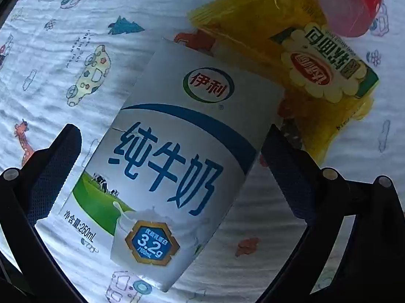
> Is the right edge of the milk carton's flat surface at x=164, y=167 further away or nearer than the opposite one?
Nearer.
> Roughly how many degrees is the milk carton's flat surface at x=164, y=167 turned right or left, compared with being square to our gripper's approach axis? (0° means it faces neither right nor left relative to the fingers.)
17° left.
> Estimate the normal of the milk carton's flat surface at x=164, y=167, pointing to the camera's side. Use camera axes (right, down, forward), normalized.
x=-0.08, y=-0.05, z=-1.00
